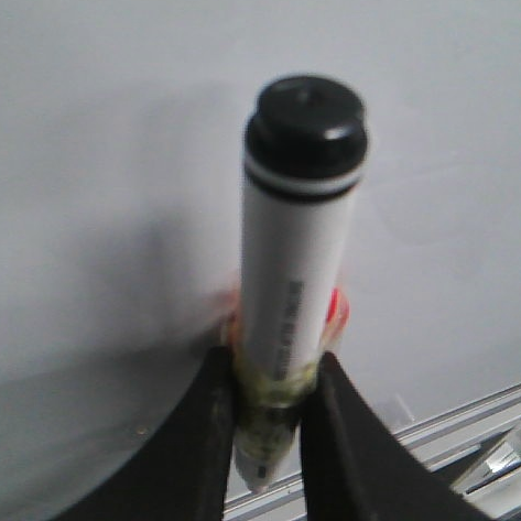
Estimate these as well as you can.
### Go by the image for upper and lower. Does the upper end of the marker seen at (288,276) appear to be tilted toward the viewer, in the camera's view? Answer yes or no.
yes

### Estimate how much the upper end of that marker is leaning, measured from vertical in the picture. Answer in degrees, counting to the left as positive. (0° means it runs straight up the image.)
-7

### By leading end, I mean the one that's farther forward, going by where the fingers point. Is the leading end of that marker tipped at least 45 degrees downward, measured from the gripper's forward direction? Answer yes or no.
yes

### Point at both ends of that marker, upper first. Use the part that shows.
(313,76) and (261,490)

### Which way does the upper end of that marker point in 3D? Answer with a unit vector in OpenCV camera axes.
x=0.05, y=-0.69, z=-0.73

